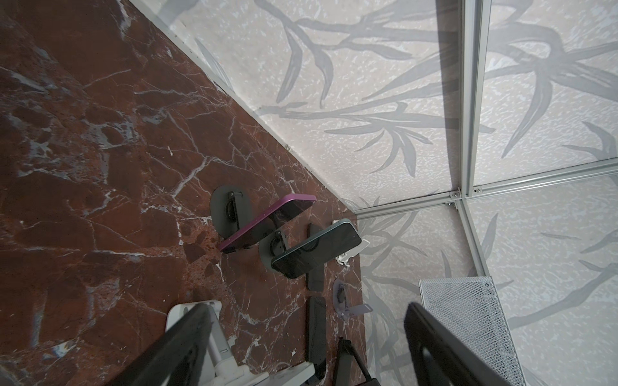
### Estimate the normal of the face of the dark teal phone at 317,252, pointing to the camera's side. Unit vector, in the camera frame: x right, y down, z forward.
x=0.20, y=0.64, z=-0.74

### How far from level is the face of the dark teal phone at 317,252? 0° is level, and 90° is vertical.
67 degrees.

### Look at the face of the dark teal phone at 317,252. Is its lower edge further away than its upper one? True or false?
True.

